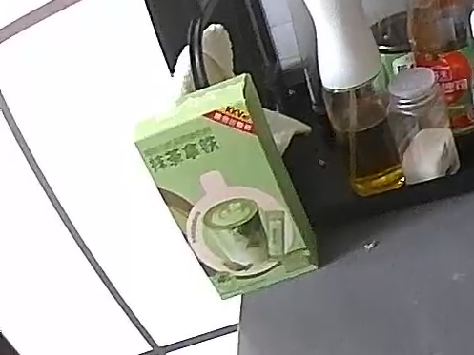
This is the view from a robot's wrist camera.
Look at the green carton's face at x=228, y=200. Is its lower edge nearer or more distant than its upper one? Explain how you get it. Normal (right, down, forward): (-0.08, 0.59, -0.80)
Result: More distant
